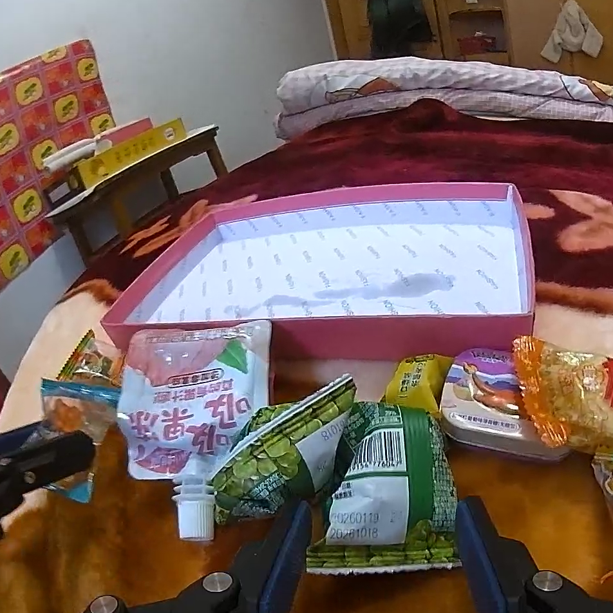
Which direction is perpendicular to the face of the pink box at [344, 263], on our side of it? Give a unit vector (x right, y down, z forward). [-0.28, -0.79, -0.54]
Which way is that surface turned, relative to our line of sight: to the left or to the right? to the left
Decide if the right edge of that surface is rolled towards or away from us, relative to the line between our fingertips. towards us
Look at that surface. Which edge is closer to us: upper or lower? the lower edge
